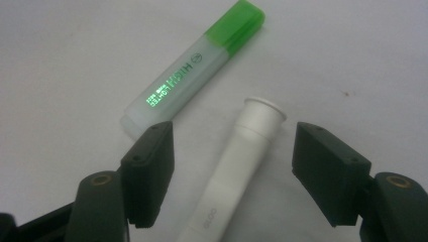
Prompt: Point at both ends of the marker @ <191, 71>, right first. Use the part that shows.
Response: <258, 7> and <128, 133>

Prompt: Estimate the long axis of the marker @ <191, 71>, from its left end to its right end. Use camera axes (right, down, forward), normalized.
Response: (0.68, -0.71, 0.15)

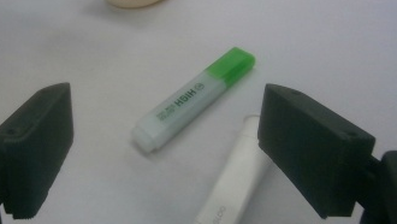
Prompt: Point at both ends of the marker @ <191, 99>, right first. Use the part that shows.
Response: <248, 51> and <137, 143>

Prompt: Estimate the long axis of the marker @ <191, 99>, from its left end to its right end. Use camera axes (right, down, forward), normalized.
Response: (0.67, -0.59, 0.44)

